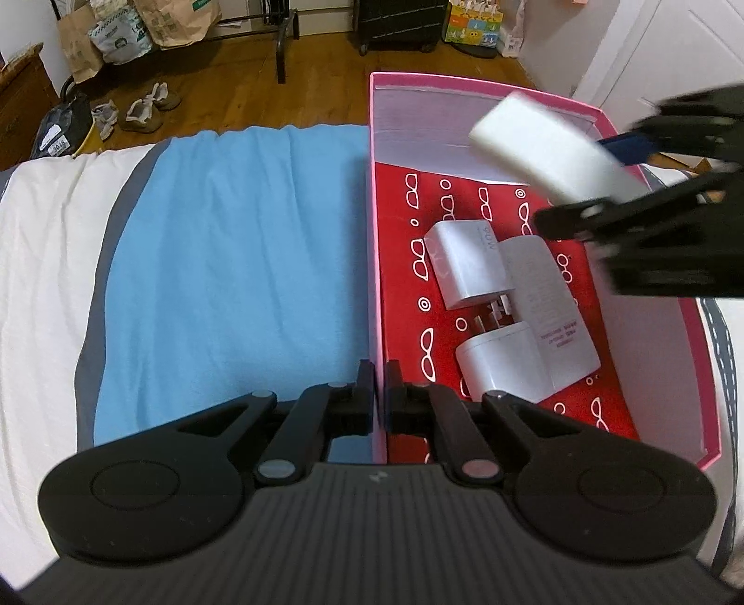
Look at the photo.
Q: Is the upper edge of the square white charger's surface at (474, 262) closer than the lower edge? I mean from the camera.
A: No
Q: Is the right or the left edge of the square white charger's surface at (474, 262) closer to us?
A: Left
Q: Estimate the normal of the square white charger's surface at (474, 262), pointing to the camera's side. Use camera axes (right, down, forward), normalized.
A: x=0.20, y=-0.27, z=-0.94
